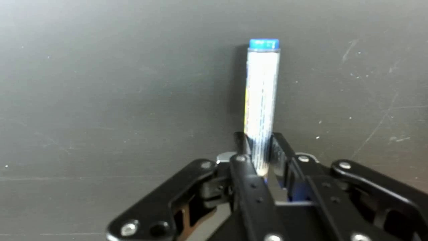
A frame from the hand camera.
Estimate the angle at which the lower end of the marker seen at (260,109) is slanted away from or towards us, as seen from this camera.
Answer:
away by 21 degrees
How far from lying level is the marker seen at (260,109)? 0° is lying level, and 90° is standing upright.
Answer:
2 degrees
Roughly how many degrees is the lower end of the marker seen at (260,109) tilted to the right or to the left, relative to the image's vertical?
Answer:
left by 1 degree
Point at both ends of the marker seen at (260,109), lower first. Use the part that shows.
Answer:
(259,177) and (261,38)
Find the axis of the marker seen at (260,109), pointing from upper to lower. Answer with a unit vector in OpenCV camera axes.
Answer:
[0.06, 0.93, 0.37]
